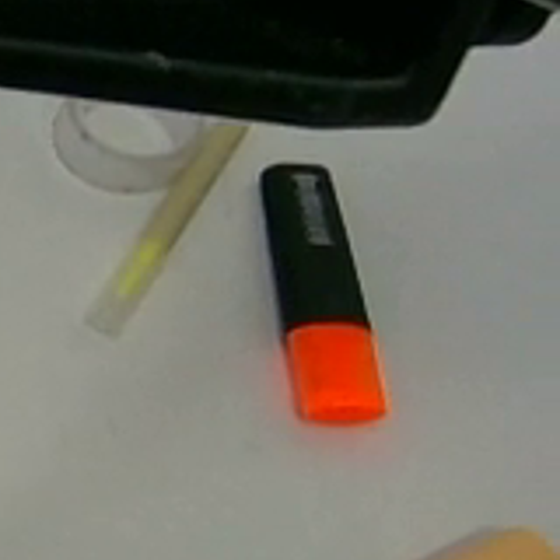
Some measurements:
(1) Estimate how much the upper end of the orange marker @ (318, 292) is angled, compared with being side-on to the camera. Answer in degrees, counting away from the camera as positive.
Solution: 29
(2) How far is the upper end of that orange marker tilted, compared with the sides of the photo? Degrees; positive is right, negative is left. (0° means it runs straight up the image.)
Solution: -12
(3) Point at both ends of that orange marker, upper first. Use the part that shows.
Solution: (290, 162) and (345, 423)
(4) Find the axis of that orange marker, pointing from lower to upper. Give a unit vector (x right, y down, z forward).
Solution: [-0.16, -0.85, 0.50]
